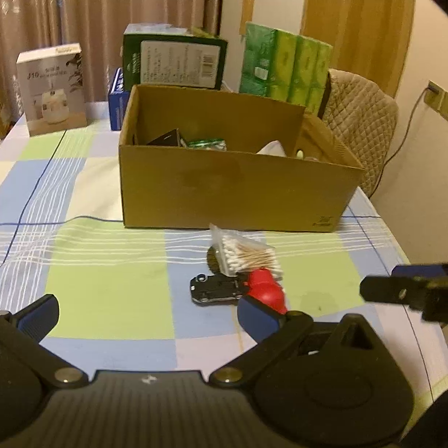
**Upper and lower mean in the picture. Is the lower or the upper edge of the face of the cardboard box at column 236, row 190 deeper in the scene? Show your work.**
Normal (right, down, forward): [0.17, 0.74, -0.66]
Result: lower

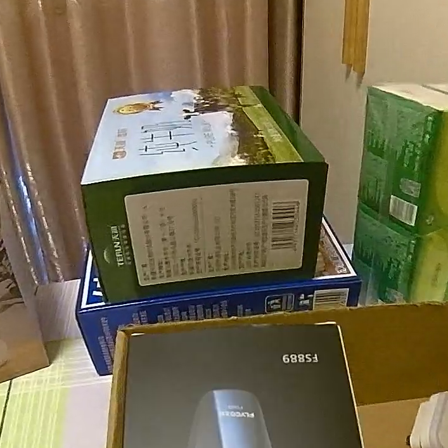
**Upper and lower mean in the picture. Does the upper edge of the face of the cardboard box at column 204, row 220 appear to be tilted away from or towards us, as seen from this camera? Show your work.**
Normal (right, down, forward): [0.14, 0.49, -0.86]
Result: towards

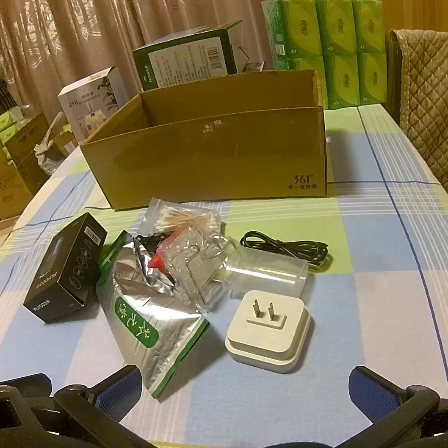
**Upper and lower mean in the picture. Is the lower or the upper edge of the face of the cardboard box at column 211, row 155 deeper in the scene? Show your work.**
Normal (right, down, forward): [-0.18, 0.67, -0.72]
Result: lower

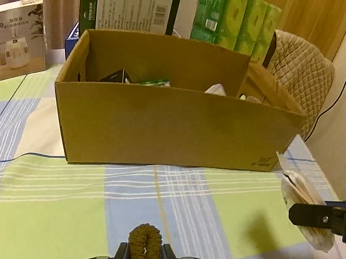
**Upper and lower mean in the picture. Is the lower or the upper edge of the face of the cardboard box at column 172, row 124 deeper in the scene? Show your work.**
Normal (right, down, forward): [0.14, 0.66, -0.74]
Result: lower

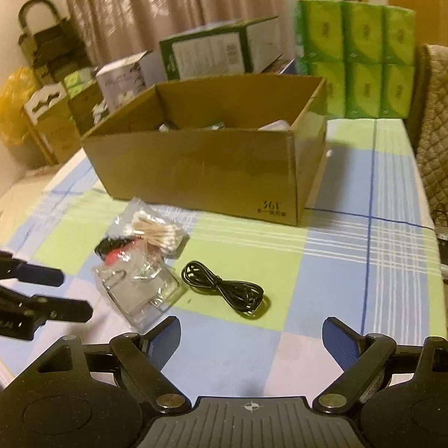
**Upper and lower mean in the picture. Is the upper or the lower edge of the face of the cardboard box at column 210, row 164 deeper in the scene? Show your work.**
Normal (right, down, forward): [-0.40, 0.71, -0.58]
Result: lower

